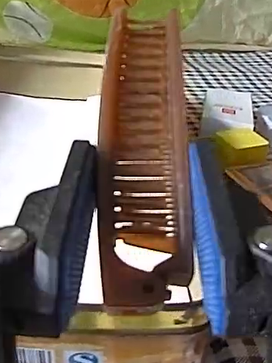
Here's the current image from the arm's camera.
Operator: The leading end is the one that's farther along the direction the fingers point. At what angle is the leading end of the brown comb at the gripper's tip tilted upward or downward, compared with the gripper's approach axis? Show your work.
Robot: Ends: upper column 145, row 10; lower column 145, row 308
Axis, lower to upper (right, down, forward): (0.01, -0.93, 0.36)
Fingers: (0.00, -0.55, 0.83)
Result: 35° up
